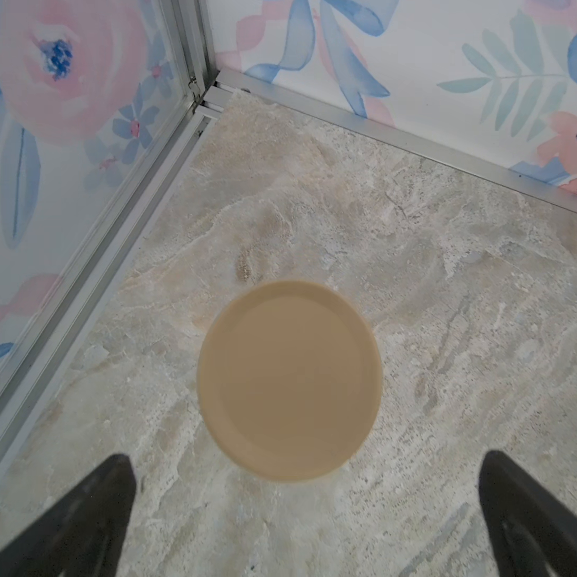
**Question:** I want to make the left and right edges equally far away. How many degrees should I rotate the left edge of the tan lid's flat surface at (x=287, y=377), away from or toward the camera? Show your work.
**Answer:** Normal (right, down, forward): [0.02, -0.33, -0.95]
Result: turn it 1 degree away from the camera

